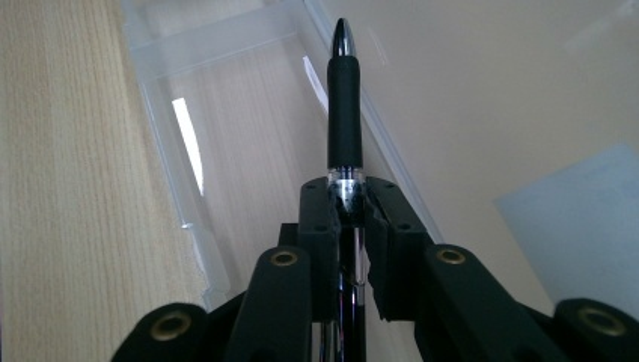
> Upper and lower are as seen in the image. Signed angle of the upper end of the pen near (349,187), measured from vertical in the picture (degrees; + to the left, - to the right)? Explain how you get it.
Ends: upper (343,18); lower (354,361)
Result: 2
